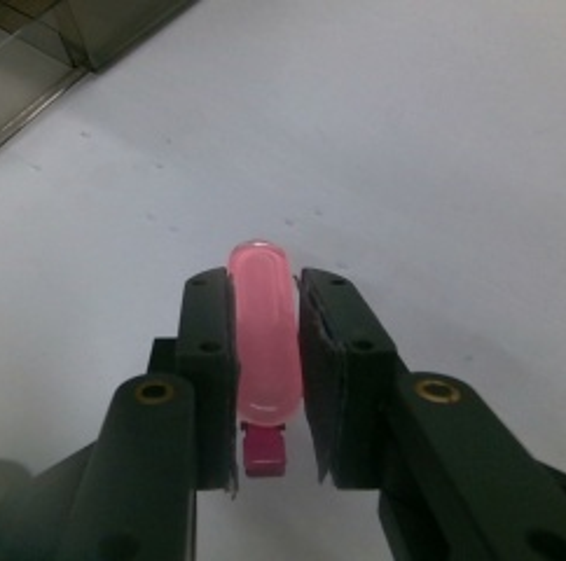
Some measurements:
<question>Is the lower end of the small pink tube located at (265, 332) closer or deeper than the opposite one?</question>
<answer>closer</answer>
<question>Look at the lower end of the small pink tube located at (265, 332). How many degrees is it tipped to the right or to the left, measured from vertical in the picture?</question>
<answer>right by 5°</answer>
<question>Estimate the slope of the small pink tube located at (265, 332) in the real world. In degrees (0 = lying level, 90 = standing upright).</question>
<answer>0°</answer>
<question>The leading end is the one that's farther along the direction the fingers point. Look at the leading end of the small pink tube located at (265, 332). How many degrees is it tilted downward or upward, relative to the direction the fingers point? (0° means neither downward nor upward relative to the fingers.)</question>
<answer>up by 41°</answer>
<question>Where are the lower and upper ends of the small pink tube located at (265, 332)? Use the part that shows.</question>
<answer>(273, 426) and (257, 241)</answer>
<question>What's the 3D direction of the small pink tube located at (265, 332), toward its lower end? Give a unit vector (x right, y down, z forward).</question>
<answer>(0.09, 0.86, -0.51)</answer>
